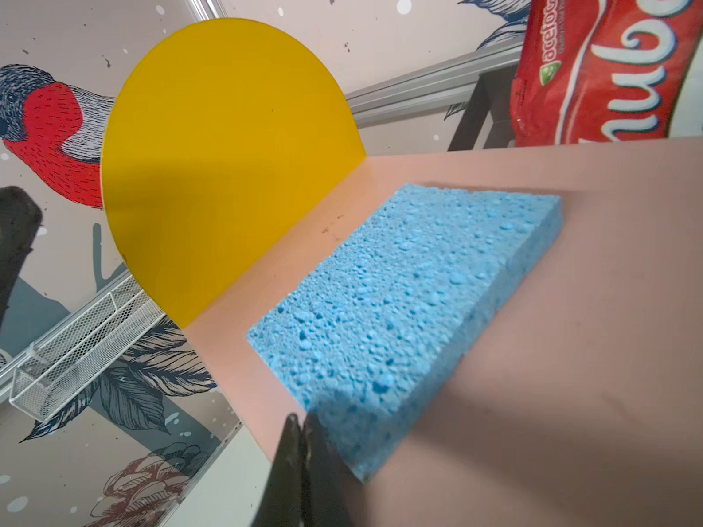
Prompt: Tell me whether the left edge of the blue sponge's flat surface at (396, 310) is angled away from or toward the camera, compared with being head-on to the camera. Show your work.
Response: Normal (right, down, forward): (-0.34, -0.68, -0.65)
Result: away

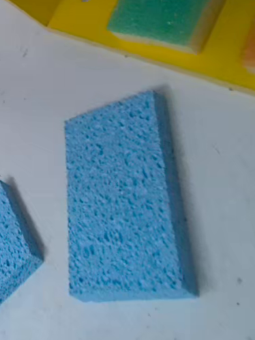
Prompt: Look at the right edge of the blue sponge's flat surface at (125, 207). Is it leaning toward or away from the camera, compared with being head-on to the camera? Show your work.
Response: Normal (right, down, forward): (-0.56, -0.33, -0.76)
Result: toward

